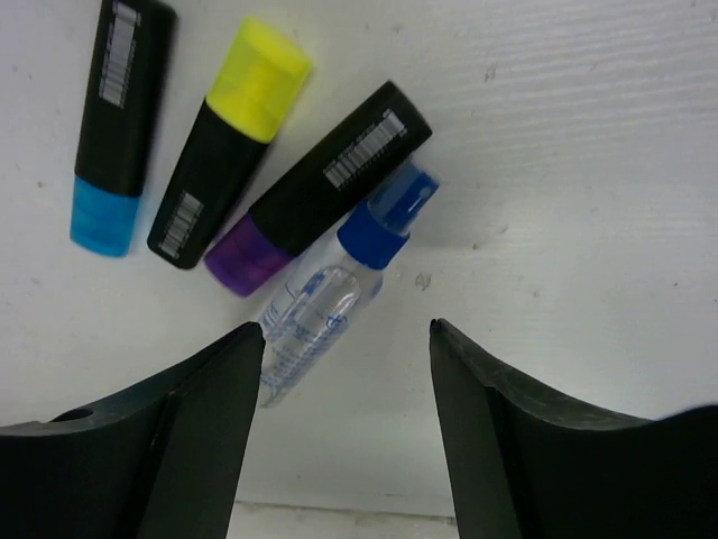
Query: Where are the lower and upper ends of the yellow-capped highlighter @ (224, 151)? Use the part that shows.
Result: (165, 260) and (287, 38)
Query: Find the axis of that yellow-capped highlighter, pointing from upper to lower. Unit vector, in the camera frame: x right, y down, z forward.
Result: x=-0.58, y=0.65, z=0.50
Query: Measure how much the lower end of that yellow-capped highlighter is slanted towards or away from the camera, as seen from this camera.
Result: 30° away.
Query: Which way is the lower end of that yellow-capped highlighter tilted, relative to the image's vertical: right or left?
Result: Left.
